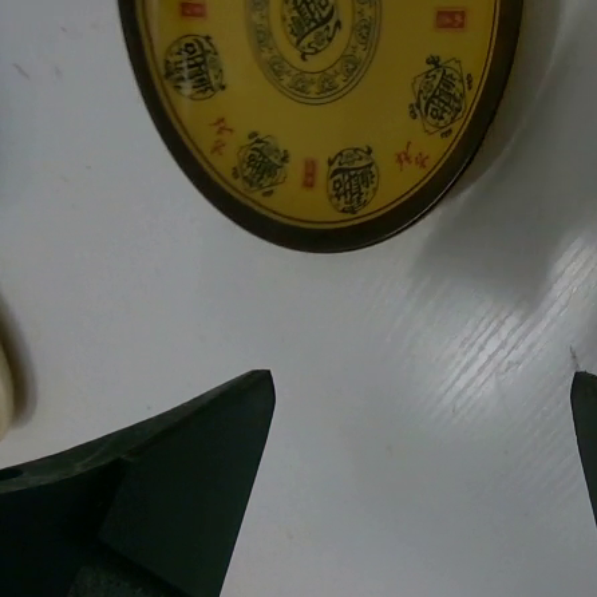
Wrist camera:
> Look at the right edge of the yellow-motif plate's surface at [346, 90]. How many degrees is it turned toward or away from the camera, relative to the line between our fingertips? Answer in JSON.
{"direction": "toward", "degrees": 25}
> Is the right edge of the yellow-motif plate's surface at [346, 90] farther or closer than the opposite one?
closer
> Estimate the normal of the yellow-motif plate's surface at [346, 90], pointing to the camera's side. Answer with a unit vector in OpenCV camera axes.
(-0.65, 0.22, -0.73)
